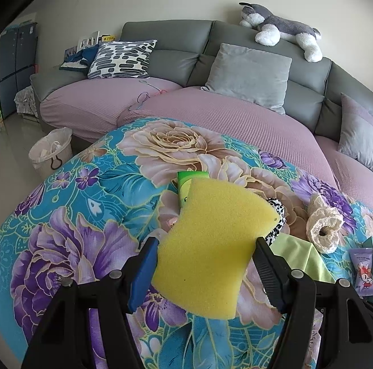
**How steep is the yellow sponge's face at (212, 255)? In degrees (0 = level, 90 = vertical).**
21°

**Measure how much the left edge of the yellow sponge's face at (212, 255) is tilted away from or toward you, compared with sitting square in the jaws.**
2° away from me

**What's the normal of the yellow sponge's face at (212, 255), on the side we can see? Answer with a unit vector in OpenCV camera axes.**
[-0.11, -0.46, -0.88]

